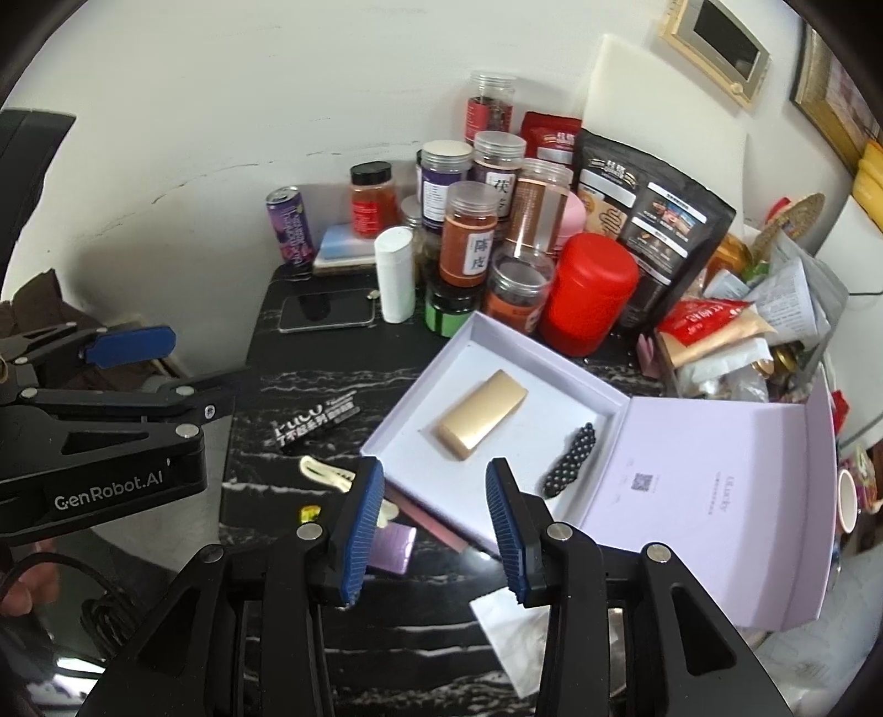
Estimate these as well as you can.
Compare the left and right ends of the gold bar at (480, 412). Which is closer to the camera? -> Left.
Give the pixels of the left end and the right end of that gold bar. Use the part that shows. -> (445, 446) and (515, 378)
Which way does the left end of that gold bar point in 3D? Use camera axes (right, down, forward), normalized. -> (-0.70, 0.57, -0.43)
